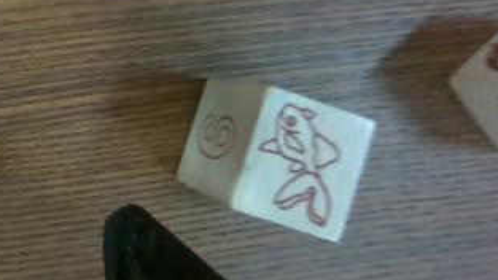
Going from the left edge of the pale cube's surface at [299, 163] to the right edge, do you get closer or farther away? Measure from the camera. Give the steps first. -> Normal (right, down, forward): x=0.51, y=0.14, z=-0.85
Result: Farther away
